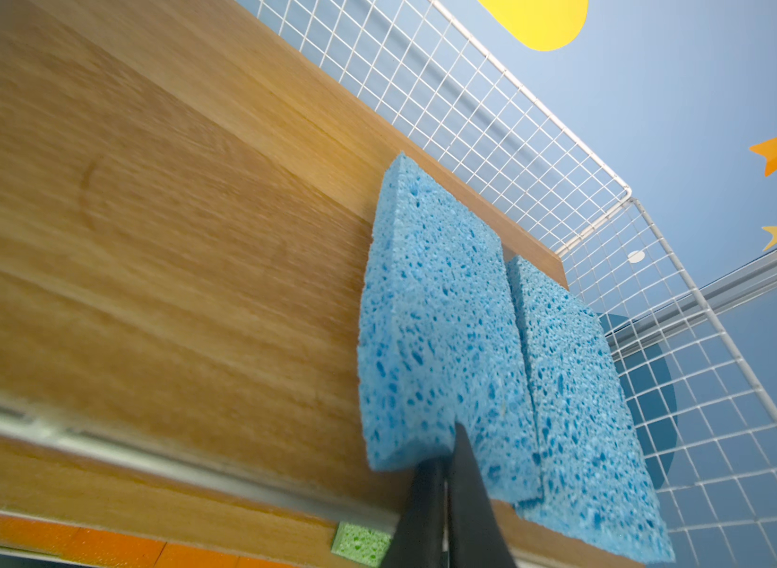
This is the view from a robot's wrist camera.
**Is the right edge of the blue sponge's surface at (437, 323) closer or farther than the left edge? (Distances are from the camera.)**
Farther.

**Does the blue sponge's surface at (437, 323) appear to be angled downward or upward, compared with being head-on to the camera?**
Up.

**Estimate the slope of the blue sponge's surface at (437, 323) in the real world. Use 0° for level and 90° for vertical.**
8 deg.

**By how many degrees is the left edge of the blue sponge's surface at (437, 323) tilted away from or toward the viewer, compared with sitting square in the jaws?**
44 deg toward.

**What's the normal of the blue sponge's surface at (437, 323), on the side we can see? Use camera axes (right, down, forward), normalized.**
x=0.60, y=-0.45, z=-0.66

